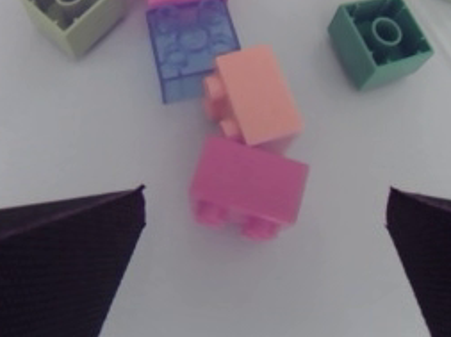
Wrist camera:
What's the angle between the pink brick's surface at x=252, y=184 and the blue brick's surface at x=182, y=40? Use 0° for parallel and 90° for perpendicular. 2°
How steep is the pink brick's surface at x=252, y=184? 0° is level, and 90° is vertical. 1°
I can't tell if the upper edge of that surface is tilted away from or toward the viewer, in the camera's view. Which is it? Away
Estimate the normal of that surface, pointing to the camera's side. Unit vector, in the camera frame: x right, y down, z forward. (0.05, -0.25, -0.97)
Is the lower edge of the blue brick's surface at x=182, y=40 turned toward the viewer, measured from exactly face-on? Yes
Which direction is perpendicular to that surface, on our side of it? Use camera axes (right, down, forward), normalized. (0.08, -0.23, -0.97)
